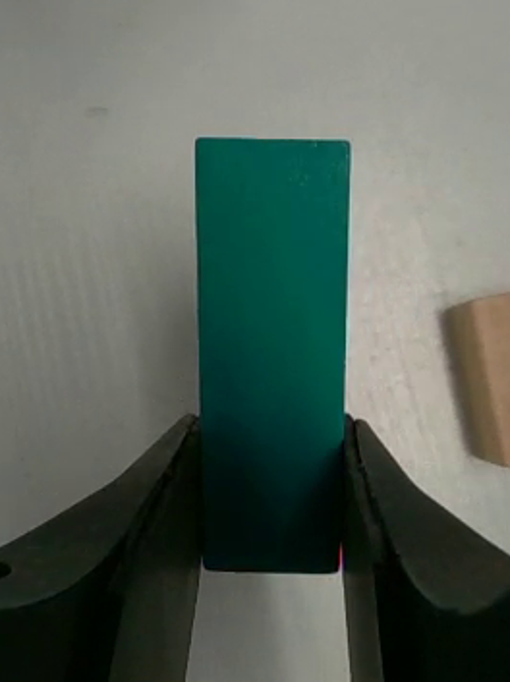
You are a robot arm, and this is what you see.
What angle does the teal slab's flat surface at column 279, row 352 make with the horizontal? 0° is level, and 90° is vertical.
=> 11 degrees
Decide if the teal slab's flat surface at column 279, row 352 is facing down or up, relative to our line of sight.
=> down
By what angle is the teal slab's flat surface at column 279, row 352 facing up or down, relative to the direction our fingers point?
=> 42 degrees up
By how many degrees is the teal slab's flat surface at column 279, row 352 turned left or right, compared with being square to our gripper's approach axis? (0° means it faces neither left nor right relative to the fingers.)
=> 6 degrees right
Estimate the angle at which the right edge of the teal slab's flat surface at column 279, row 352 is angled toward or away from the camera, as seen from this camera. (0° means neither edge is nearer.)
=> 2 degrees away
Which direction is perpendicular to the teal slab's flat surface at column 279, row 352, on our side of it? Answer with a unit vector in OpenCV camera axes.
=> (0.00, 0.15, -0.99)
